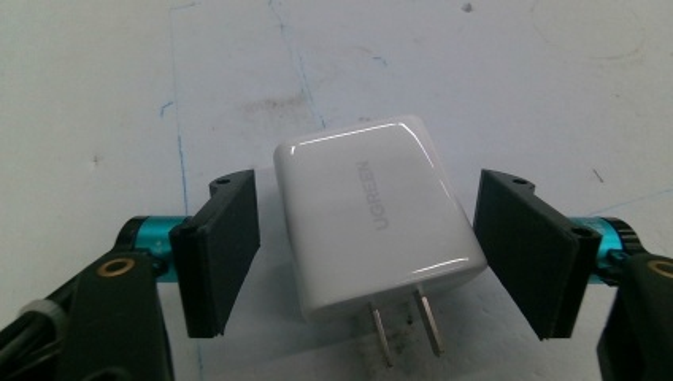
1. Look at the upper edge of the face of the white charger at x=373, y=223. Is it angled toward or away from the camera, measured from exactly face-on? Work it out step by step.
Normal (right, down, forward): x=-0.03, y=-0.47, z=-0.88
Result: away
